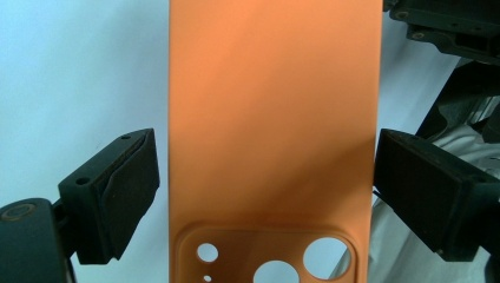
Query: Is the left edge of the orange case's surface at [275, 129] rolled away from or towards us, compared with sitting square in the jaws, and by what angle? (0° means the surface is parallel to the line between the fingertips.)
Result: 0°
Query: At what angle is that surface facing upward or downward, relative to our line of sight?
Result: 2° downward
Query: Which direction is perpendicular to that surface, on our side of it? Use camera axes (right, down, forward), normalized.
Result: [0.00, 0.08, -1.00]
